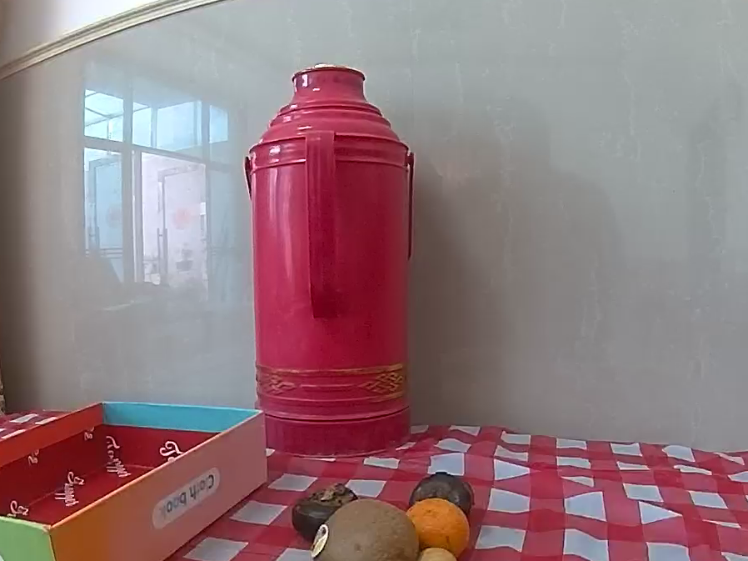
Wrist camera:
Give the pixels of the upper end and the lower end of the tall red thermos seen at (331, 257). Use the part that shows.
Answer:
(323, 64) and (340, 454)
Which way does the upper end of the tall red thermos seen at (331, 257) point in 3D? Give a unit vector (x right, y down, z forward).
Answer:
x=-0.03, y=-1.00, z=-0.04
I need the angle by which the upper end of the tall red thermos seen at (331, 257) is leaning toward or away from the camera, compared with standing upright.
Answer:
0°.
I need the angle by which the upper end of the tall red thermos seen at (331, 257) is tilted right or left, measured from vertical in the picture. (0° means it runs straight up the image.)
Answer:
Left by 2°.
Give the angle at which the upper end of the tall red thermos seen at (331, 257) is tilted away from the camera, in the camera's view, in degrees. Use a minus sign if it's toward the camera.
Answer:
0
